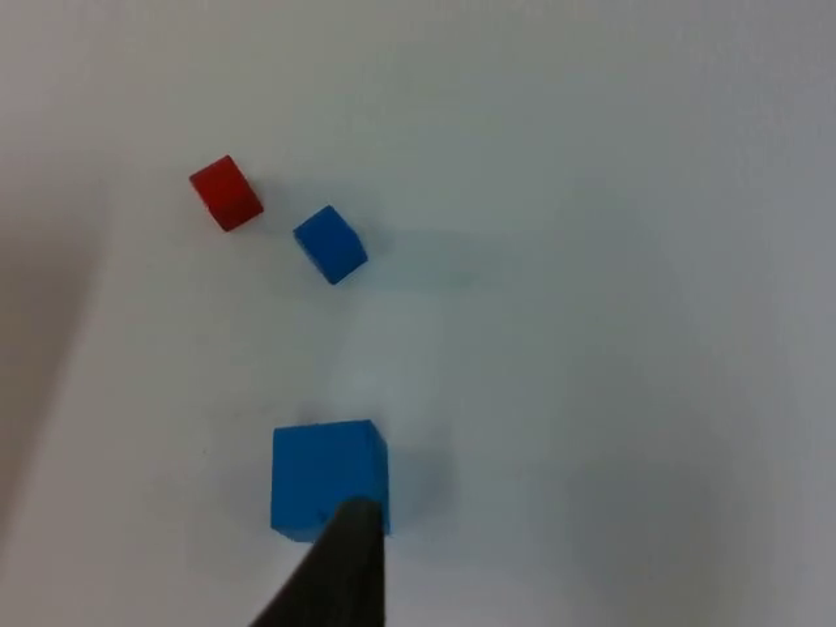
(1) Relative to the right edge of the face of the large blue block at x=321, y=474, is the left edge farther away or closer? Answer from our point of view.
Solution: Farther away.
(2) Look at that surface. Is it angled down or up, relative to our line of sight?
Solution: Up.
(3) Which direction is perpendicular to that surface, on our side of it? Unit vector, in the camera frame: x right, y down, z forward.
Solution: x=-0.13, y=-0.42, z=-0.90
